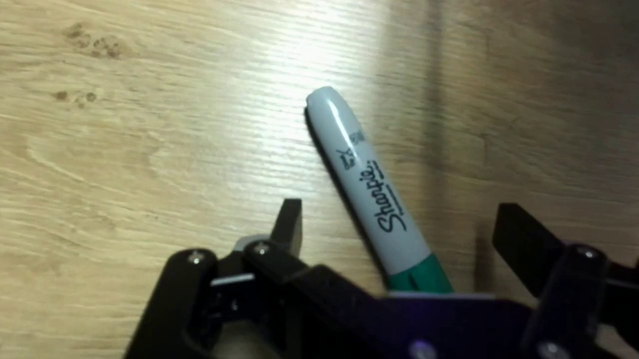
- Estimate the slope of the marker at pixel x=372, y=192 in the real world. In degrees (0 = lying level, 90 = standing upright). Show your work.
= Ends: upper x=318, y=88; lower x=430, y=302
Axis, lower to upper (right, down, forward): (-0.45, -0.88, 0.13)
Up: (0.12, -0.20, -0.97)
Result: 0 degrees
